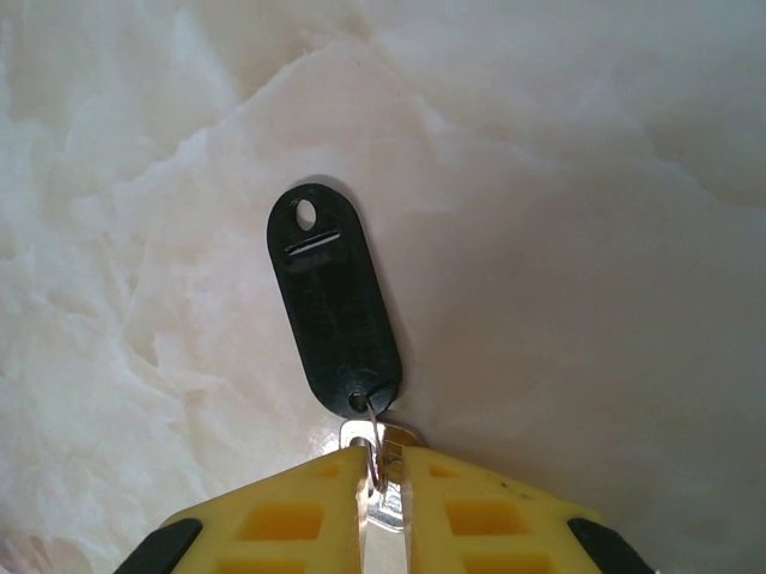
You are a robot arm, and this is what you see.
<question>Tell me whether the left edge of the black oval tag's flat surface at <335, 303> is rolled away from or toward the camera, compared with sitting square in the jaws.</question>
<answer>Away from the camera.</answer>
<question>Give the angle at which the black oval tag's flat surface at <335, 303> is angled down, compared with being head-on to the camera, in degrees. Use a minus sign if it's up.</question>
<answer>11</answer>
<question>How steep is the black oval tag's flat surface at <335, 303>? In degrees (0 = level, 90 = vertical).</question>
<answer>2°.</answer>
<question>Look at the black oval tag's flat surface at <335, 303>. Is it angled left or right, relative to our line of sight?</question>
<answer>Left.</answer>
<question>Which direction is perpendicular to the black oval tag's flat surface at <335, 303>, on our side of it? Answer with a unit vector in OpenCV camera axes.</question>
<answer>[-0.43, 0.13, -0.89]</answer>
